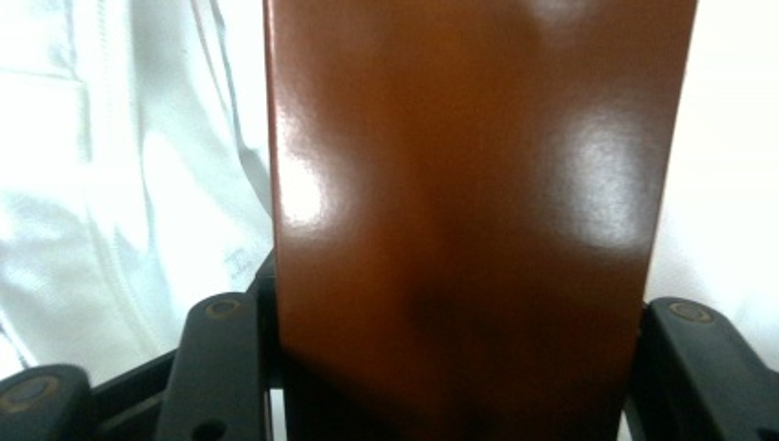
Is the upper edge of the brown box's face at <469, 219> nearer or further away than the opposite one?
Nearer
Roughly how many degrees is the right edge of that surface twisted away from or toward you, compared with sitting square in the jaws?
3° toward me
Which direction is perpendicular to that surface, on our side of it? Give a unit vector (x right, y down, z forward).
x=-0.05, y=0.22, z=-0.97
